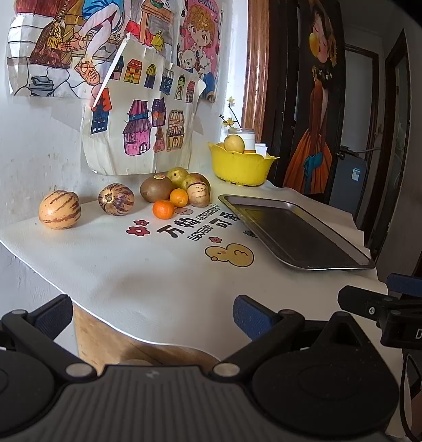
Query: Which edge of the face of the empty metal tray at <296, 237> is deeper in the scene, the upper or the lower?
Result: Upper.
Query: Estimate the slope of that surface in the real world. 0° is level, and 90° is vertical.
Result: 1°.
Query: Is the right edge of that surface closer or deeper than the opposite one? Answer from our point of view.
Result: Deeper.
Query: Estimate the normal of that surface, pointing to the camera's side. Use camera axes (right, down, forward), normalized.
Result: [0.16, -0.92, -0.35]
